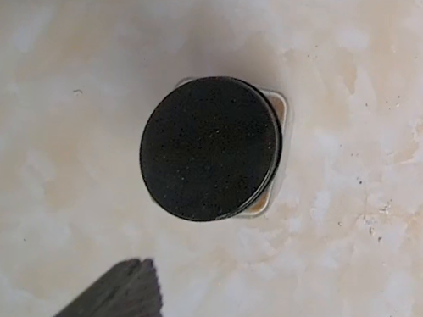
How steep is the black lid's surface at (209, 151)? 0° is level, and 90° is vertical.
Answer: 2°.
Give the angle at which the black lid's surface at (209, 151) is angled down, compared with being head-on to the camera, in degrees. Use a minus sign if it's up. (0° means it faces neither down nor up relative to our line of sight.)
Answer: 2
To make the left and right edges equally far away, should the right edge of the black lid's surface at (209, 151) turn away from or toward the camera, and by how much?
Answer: Turn it away from the camera by 7°.
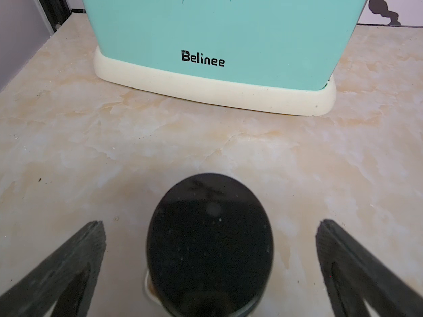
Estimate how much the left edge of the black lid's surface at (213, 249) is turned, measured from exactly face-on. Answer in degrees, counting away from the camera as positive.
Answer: -4
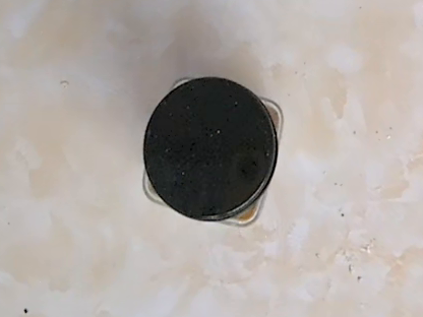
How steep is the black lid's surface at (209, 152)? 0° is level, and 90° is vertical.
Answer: 2°.
